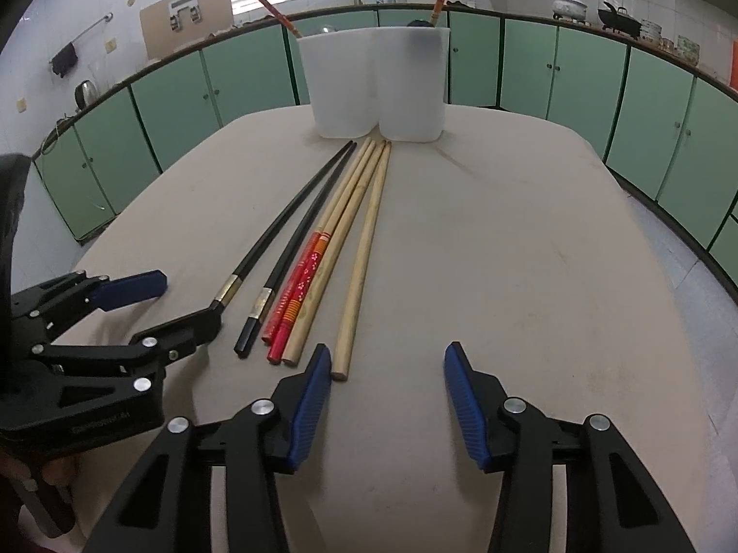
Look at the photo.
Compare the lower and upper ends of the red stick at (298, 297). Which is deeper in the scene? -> Upper
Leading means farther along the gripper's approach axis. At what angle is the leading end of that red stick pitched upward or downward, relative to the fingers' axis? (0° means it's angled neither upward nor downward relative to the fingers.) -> 33° up
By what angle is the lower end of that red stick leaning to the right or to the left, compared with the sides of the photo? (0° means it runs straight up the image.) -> 23° left
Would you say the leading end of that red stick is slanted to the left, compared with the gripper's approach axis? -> No
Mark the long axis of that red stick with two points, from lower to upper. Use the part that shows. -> (271, 362) and (327, 233)
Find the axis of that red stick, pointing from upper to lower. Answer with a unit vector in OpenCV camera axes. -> (-0.21, 0.74, -0.64)
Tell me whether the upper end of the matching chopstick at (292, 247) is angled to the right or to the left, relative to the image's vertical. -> Right
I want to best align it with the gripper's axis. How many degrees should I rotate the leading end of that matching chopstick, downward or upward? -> Turn it 32° down
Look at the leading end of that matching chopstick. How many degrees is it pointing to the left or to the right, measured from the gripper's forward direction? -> 11° right
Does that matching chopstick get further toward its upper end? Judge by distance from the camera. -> Yes
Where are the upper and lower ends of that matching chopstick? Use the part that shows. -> (356, 143) and (238, 357)
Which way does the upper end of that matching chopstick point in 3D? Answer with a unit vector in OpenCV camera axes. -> (0.20, -0.73, 0.65)
